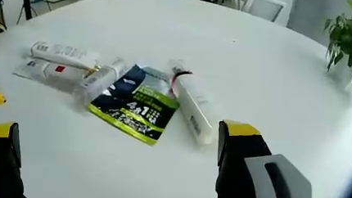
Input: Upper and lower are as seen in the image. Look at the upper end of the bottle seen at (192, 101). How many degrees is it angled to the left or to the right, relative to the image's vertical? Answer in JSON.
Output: {"direction": "left", "degrees": 26}
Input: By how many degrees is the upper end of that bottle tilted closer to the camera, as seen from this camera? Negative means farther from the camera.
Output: -37
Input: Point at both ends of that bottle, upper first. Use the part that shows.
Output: (171, 60) and (211, 142)
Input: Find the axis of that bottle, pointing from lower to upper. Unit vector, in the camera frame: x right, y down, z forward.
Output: [-0.31, -0.73, 0.61]
